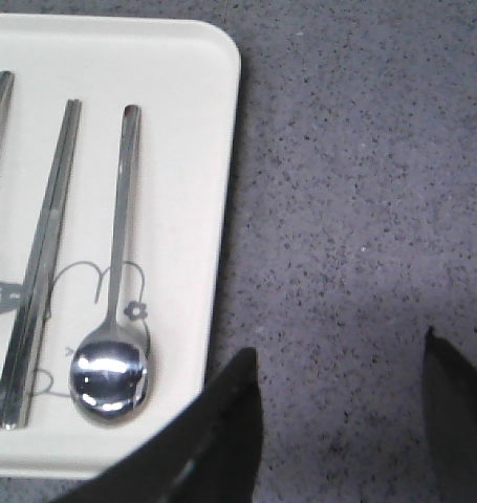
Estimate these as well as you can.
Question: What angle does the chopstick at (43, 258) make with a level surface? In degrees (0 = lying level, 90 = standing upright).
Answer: 0°

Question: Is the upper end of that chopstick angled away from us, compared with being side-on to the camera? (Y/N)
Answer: Y

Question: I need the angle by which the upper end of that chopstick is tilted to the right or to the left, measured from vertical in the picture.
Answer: 11° to the right

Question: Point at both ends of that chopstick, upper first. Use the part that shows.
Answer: (74, 99) and (10, 429)

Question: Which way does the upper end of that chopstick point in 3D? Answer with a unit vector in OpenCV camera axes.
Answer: [0.04, -0.93, 0.35]

